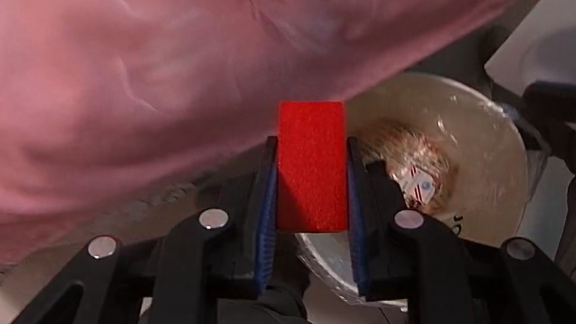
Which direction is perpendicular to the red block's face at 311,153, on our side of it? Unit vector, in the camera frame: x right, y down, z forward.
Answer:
[-0.01, -0.16, -0.99]
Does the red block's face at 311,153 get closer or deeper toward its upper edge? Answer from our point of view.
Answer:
Deeper.
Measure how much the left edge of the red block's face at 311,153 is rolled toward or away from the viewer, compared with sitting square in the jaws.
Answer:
Toward by 3 deg.
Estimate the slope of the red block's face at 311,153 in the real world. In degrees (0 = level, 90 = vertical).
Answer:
12 deg.
